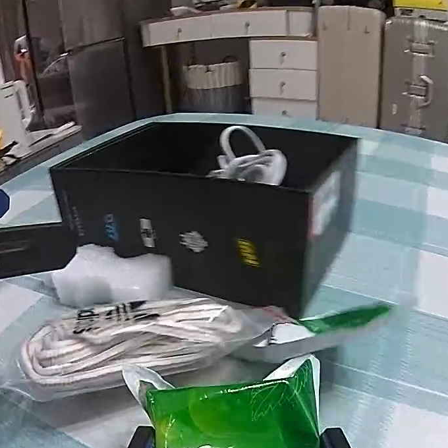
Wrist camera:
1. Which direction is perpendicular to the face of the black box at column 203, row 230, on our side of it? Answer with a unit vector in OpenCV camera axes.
(-0.46, 0.40, -0.79)
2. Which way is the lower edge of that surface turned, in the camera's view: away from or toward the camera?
Away
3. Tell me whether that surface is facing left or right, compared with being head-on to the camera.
Left
